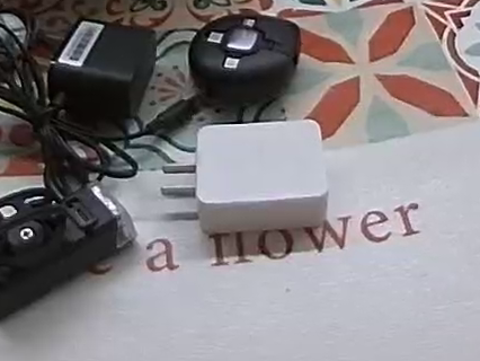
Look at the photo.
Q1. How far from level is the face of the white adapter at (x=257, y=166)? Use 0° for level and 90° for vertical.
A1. 0 degrees

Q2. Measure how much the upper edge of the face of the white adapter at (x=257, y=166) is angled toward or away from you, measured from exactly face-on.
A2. 37 degrees away from me

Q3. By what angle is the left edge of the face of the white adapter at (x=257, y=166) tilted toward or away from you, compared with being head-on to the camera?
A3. 1 degree away from me

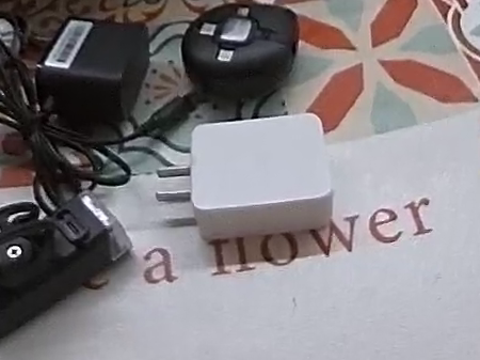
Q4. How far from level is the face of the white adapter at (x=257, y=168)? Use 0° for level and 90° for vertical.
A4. 0 degrees

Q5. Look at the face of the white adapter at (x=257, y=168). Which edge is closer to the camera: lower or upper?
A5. the lower edge

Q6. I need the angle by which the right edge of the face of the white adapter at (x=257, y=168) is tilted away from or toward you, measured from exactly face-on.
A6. 5 degrees toward me

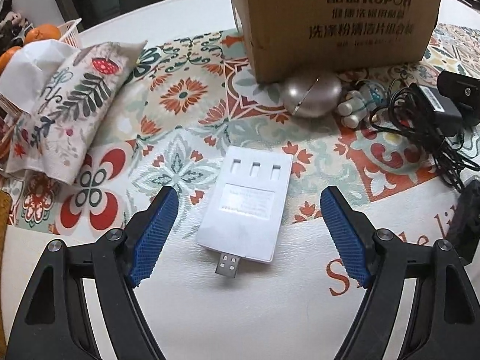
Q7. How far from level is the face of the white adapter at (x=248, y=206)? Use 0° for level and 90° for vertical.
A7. 1 degree

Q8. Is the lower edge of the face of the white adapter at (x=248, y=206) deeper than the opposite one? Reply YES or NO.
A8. NO

